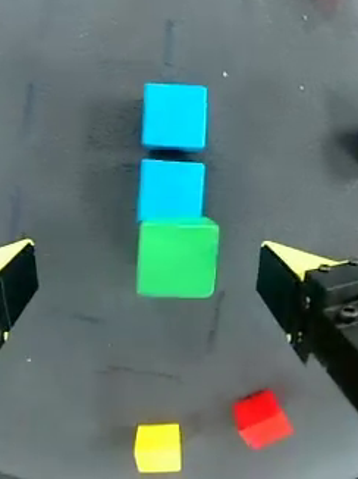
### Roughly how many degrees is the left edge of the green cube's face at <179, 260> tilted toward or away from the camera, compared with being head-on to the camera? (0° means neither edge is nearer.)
4 deg toward

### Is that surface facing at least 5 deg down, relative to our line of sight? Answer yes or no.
yes

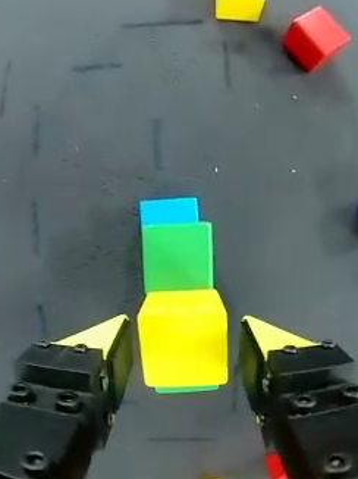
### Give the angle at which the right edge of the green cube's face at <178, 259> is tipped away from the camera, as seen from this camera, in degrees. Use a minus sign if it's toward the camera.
-1

